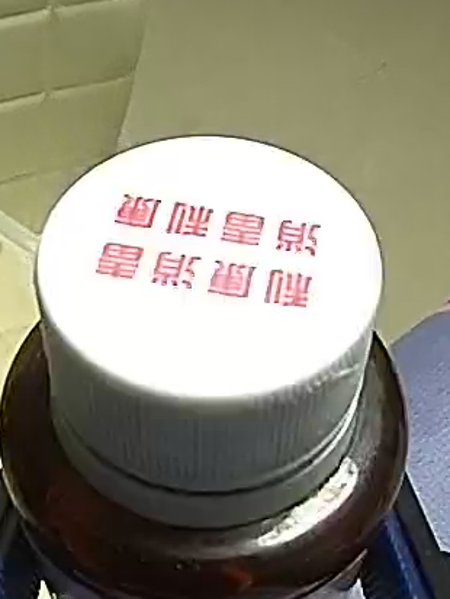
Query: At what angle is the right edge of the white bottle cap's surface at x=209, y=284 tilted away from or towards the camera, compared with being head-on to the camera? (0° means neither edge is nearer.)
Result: Towards the camera by 1°
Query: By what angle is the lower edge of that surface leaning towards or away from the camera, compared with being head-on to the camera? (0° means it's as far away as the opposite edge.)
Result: Towards the camera by 36°
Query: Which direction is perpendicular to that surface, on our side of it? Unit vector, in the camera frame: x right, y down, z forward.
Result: [0.00, -0.57, -0.82]
